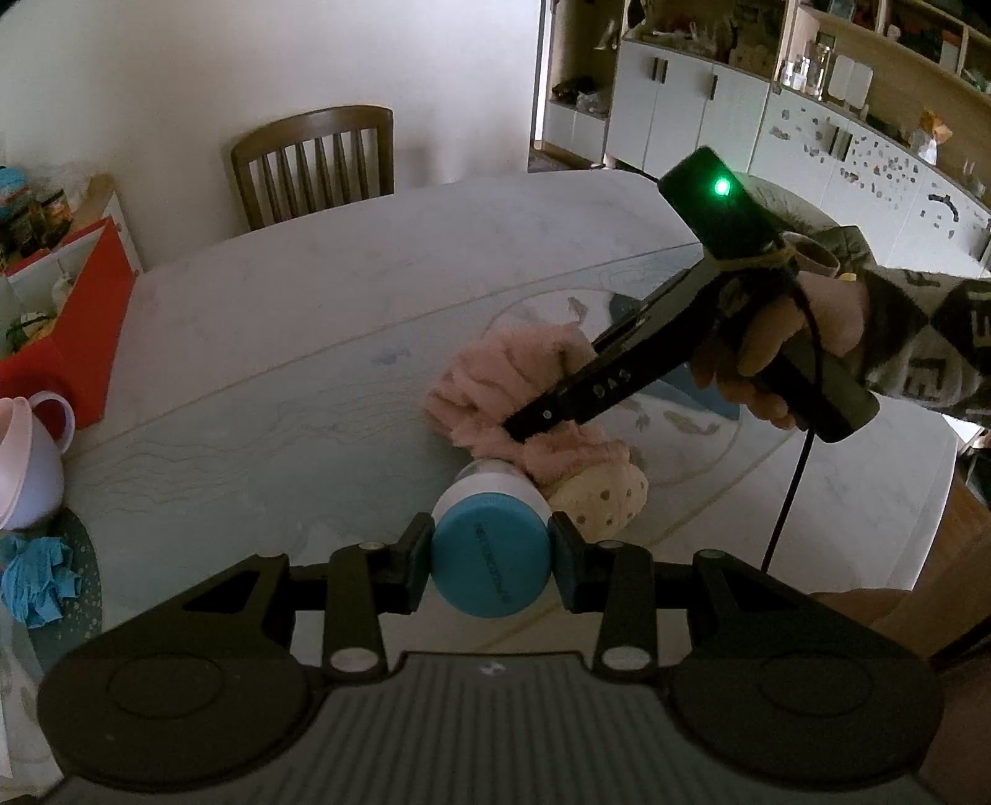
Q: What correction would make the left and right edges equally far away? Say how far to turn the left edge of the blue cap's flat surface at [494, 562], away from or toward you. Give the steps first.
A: Normal (right, down, forward): x=-0.04, y=-0.05, z=-1.00
Result: Turn it toward me by 3 degrees
